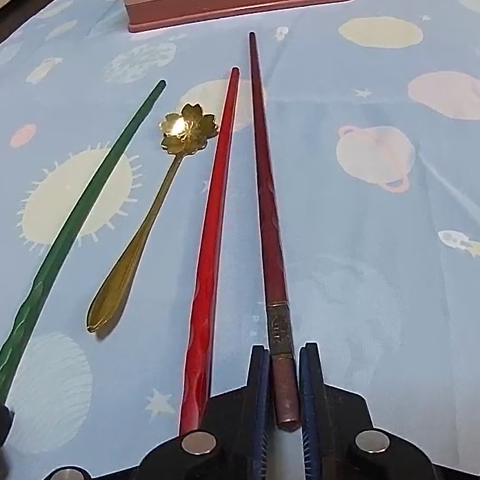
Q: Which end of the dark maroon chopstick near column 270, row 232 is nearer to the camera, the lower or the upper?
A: the lower end
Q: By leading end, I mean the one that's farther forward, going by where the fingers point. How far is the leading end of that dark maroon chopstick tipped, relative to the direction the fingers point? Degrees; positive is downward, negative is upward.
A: -38
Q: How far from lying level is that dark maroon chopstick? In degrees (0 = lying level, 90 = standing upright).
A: 1°
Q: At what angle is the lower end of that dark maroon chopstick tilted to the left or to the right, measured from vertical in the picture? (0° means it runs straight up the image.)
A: to the right by 5°
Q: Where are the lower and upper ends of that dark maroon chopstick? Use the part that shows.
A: column 290, row 432 and column 252, row 32
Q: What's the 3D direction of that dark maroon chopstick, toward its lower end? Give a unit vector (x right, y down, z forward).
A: (0.03, 0.77, -0.63)
